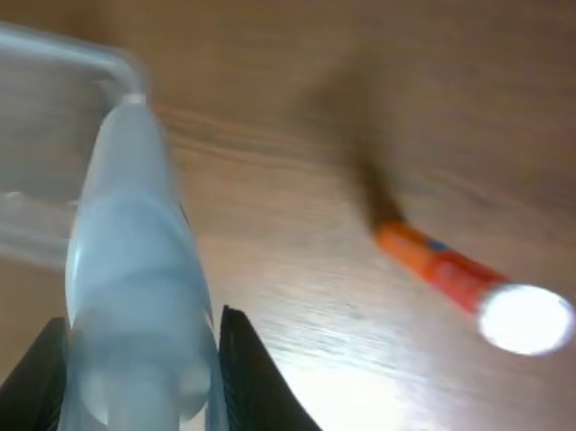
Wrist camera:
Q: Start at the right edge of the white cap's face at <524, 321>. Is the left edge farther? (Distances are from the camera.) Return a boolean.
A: False
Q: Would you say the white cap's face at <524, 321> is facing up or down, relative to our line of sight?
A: Down
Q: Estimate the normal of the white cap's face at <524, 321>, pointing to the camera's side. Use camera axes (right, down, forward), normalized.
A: (0.22, 0.26, -0.94)
